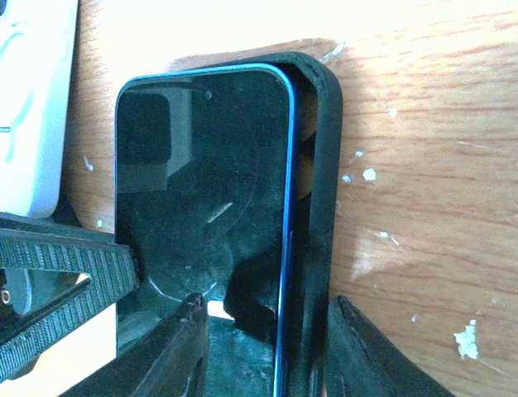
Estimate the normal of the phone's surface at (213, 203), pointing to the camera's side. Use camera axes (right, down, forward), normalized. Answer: [-0.53, 0.09, -0.84]
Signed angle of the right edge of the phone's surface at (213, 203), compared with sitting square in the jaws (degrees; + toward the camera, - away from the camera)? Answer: 30
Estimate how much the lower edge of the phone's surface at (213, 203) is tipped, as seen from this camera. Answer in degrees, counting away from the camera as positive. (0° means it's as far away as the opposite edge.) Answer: 8
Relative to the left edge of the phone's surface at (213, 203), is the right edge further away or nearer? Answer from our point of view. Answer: nearer
